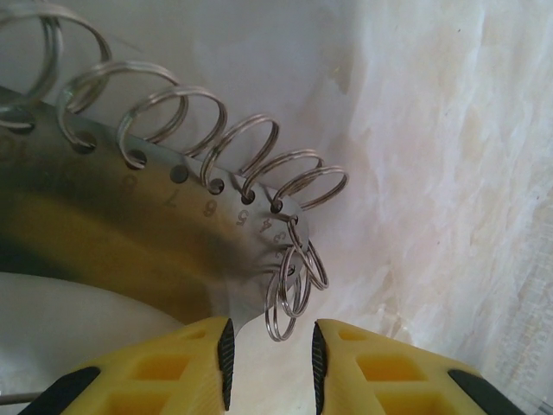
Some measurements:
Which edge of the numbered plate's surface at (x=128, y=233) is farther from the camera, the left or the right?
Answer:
the right edge
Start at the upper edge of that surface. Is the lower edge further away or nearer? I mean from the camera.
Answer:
further away
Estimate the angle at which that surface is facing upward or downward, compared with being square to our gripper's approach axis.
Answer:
1° upward
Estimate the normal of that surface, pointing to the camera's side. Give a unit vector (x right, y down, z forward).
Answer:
(0.57, 0.34, -0.74)
